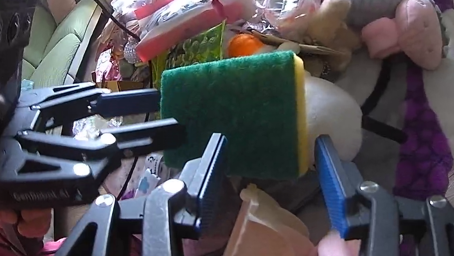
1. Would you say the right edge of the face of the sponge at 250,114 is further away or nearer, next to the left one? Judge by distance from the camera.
nearer
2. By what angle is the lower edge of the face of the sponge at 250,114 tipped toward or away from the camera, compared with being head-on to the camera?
1° away
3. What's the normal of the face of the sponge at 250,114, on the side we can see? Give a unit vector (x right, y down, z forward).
[-0.55, 0.06, -0.83]
